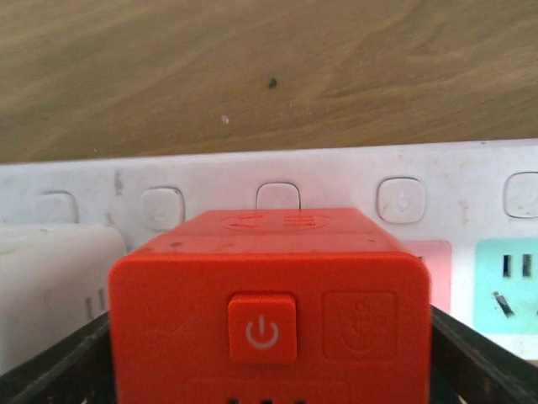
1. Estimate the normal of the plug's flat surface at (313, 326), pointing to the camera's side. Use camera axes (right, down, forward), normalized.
[-0.05, 0.11, -0.99]
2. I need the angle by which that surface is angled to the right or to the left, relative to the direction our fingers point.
Left by 3°
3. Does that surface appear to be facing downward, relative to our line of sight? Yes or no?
Yes
